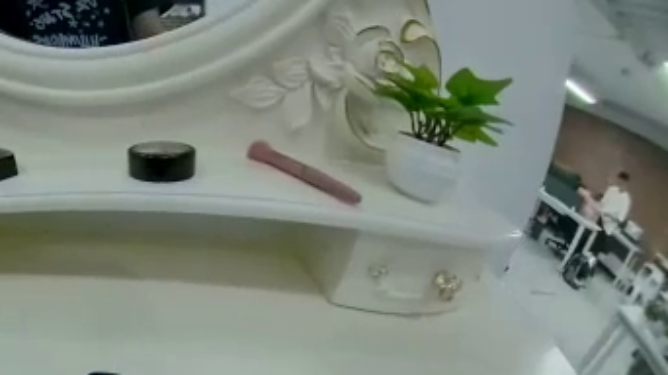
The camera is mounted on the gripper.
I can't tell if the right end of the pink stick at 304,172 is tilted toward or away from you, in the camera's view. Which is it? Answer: toward me
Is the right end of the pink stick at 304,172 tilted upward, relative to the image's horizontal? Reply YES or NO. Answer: NO
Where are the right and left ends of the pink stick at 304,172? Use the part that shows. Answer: 360,201 and 248,147
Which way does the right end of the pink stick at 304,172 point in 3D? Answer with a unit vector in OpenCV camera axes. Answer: x=0.72, y=0.37, z=-0.58
